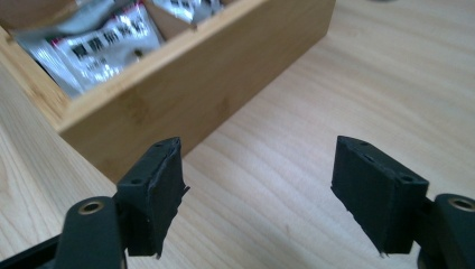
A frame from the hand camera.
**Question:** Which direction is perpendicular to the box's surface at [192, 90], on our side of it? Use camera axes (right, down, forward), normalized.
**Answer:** [0.73, 0.53, -0.43]

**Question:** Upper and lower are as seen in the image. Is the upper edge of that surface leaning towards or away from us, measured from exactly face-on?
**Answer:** Towards us

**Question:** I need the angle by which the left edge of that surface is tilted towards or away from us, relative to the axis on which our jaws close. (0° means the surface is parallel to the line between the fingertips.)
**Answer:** Towards us by 47 degrees

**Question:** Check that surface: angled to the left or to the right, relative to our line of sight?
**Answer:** To the right

